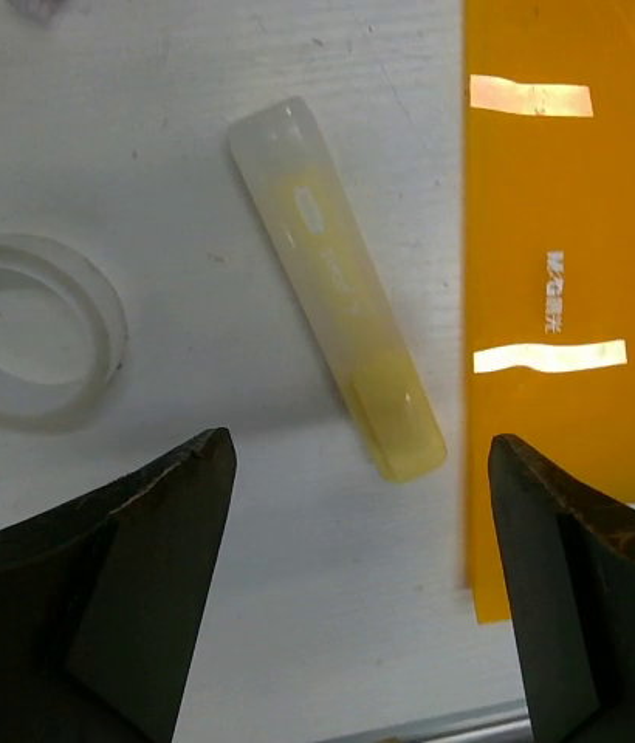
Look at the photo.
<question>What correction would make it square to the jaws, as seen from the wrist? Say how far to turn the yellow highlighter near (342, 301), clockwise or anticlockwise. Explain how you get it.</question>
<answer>Ends: upper (260, 112); lower (418, 476)
Axis, lower to upper (right, down, forward): [-0.41, -0.88, -0.24]
Fingers: [0.07, -0.77, 0.64]
Result: Turn it 26° clockwise</answer>
